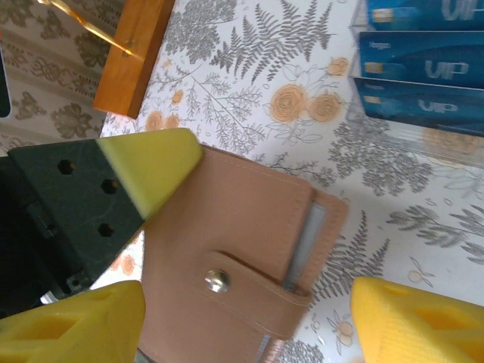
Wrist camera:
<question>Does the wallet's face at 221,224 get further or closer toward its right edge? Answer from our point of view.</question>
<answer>Closer</answer>
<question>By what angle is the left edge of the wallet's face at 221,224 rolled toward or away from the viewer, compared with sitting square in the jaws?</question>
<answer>Away by 21 degrees</answer>
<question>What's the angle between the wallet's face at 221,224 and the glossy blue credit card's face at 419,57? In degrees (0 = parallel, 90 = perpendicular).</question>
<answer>58 degrees</answer>
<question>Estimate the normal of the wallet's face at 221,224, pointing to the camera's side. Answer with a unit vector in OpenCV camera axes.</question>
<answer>[-0.37, -0.01, -0.93]</answer>
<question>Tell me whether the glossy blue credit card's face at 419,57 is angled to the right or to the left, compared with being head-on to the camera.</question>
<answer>Left</answer>
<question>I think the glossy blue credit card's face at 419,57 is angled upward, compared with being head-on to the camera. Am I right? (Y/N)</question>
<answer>N</answer>
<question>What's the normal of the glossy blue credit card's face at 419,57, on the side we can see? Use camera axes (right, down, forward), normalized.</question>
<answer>[-0.59, 0.72, -0.35]</answer>
